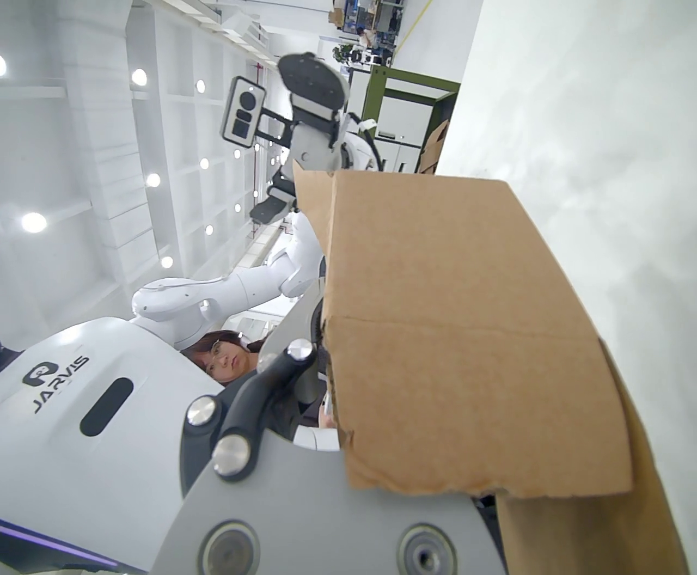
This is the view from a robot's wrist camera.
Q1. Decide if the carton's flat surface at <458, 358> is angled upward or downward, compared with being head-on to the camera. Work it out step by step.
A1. Normal (right, down, forward): (0.07, -0.54, -0.84)
Result: Upward.

